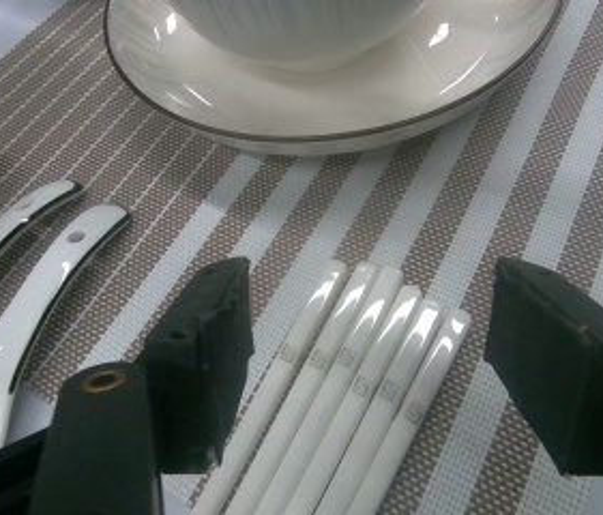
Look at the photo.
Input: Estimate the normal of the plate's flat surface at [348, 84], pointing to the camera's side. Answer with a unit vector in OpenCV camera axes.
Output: [-0.15, -0.48, -0.86]
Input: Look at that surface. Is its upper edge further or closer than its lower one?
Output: Further
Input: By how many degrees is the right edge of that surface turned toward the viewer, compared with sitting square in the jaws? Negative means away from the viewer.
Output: 6
